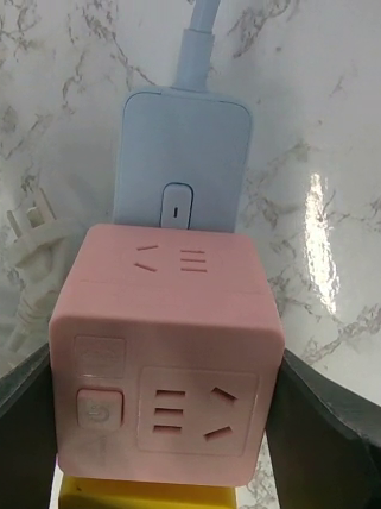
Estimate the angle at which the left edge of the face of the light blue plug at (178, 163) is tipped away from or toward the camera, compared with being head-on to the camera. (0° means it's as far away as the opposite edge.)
4° away
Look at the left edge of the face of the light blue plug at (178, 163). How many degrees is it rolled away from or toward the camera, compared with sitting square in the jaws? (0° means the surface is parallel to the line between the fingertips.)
5° away
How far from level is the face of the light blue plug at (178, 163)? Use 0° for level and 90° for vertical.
9°
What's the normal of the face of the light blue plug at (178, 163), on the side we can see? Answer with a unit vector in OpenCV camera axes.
x=-0.04, y=0.11, z=-0.99
